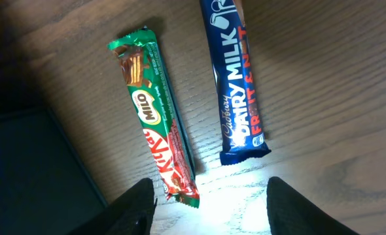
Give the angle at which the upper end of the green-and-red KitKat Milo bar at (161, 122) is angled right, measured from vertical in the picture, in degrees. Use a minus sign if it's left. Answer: -18
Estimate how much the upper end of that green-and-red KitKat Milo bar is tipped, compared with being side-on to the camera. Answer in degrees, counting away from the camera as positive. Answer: -10
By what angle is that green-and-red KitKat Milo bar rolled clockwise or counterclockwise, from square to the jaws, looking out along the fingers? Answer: counterclockwise by 16 deg
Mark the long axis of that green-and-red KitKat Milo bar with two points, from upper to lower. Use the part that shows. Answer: (131, 31) and (190, 210)
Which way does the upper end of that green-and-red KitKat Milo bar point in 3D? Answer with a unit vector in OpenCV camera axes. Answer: [-0.28, -0.94, -0.17]
